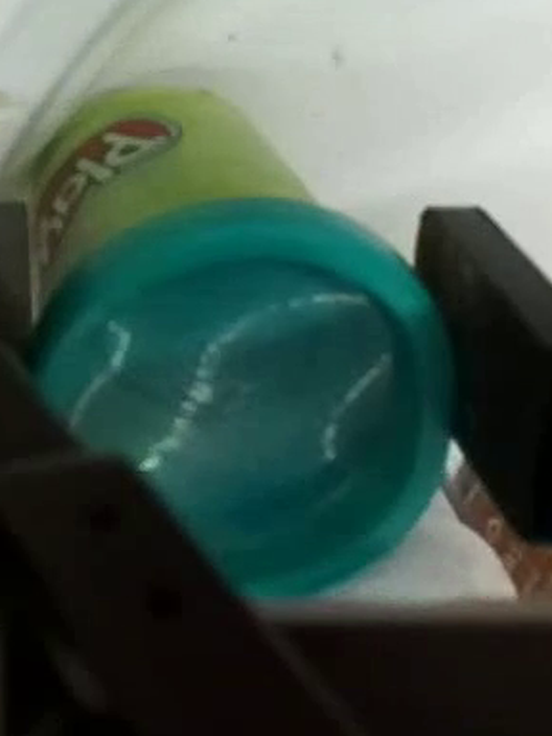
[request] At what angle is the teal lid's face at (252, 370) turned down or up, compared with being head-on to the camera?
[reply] down by 28°
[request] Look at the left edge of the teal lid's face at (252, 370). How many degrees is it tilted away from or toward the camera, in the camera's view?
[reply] toward the camera by 18°
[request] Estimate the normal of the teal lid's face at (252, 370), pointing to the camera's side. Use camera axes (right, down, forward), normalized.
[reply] (0.29, 0.45, -0.84)
